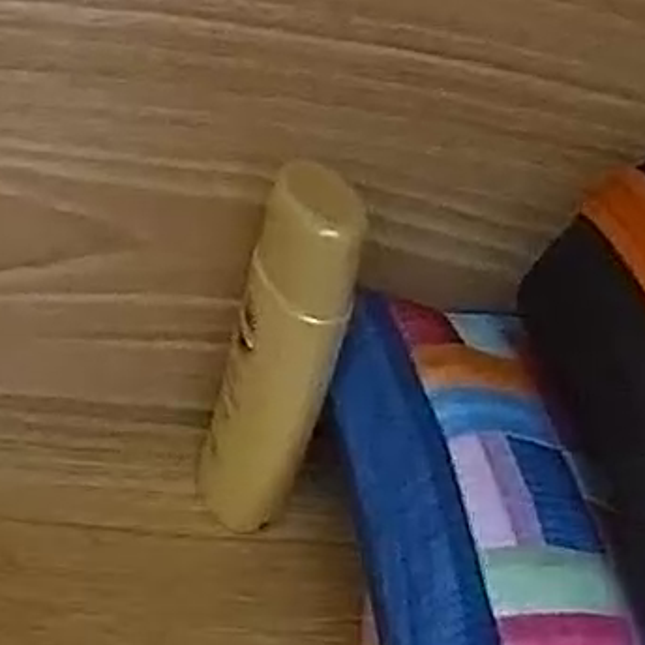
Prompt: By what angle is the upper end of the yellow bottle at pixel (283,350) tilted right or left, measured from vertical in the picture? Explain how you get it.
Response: Ends: upper (325,166); lower (229,532)
Result: Right by 15°.

